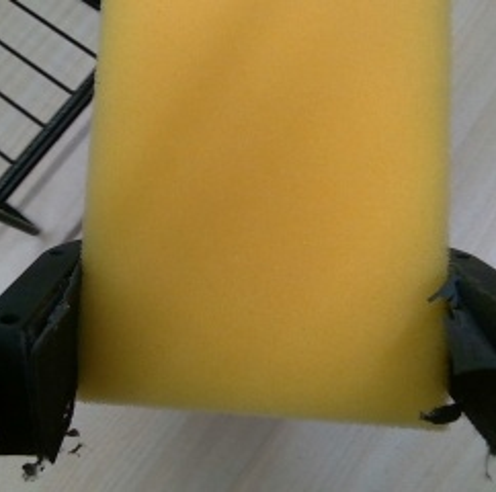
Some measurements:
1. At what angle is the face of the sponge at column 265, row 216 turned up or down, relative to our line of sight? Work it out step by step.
Normal (right, down, forward): x=0.04, y=-0.03, z=-1.00
Result: 6° up
